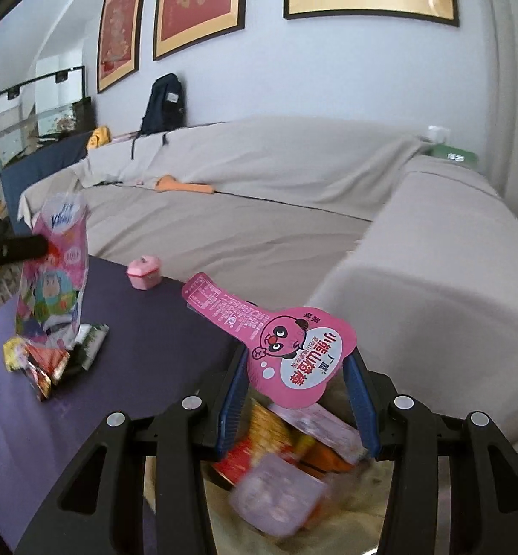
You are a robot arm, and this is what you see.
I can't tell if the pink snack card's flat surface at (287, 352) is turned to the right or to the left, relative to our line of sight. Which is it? left
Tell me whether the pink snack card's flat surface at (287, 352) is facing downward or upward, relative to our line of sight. up
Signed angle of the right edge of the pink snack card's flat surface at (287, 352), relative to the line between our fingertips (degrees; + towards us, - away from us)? 7
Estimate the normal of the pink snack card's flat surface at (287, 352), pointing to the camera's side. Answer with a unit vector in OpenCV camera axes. [-0.21, -0.74, -0.64]
